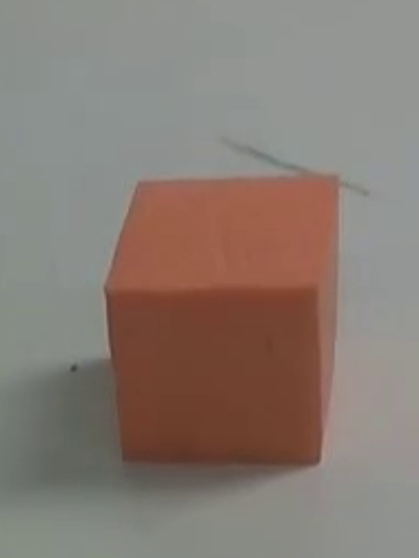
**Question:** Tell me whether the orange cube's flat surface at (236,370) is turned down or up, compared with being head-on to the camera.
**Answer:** down

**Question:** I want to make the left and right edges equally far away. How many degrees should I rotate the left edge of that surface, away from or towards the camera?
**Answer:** turn it 5 deg towards the camera

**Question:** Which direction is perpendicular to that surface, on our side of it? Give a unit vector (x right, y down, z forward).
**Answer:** (-0.08, 0.55, -0.83)

